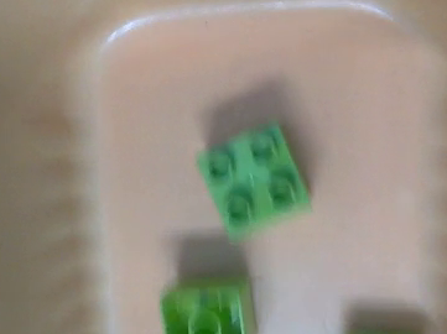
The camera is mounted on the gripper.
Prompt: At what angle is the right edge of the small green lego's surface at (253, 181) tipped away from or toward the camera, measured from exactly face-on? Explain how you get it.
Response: Normal (right, down, forward): [-0.18, 0.06, -0.98]
Result: toward by 7°

